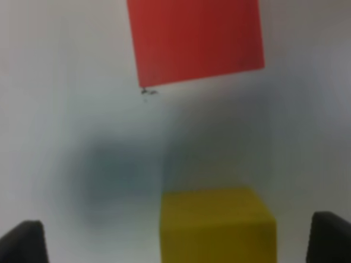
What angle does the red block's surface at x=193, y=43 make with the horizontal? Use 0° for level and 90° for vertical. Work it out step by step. Normal (right, down, forward): [0.02, 0.13, -0.99]
Up: [0.03, 0.10, -0.99]
Result: 1 deg.
